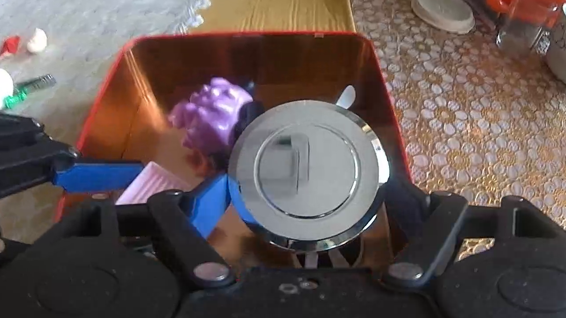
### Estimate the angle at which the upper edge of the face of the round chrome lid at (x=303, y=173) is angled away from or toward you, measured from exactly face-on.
21° away from me

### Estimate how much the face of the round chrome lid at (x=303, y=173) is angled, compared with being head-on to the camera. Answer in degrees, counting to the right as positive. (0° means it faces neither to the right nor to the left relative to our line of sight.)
-3

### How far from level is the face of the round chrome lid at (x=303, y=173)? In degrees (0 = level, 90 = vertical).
10°

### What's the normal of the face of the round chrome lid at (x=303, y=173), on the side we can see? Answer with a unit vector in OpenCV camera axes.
x=-0.10, y=-0.40, z=-0.91

